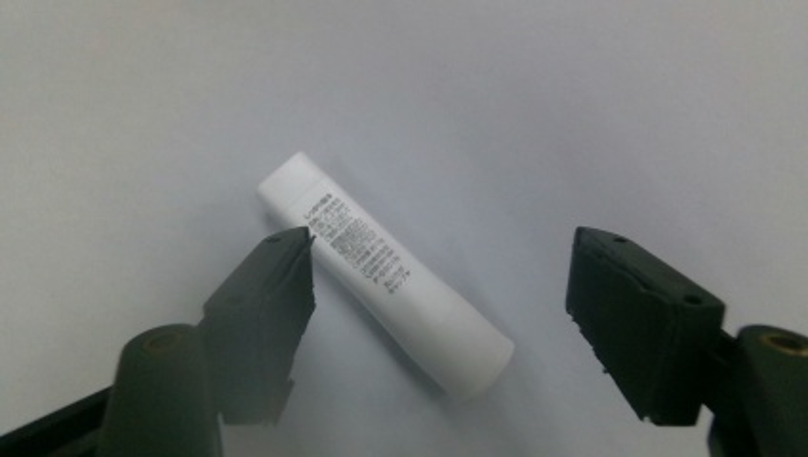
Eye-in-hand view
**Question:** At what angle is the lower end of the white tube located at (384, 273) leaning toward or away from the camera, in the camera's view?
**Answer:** 4° toward.

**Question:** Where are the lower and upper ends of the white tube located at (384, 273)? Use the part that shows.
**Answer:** (490, 386) and (282, 164)

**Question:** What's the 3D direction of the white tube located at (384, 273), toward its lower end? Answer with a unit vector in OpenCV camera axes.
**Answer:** (0.69, 0.72, -0.11)

